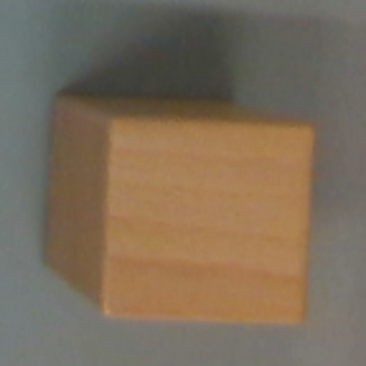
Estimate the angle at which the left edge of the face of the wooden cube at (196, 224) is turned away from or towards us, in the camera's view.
towards us by 20°

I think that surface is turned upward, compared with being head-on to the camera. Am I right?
no

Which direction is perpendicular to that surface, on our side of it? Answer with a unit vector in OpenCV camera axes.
x=0.33, y=0.17, z=-0.93

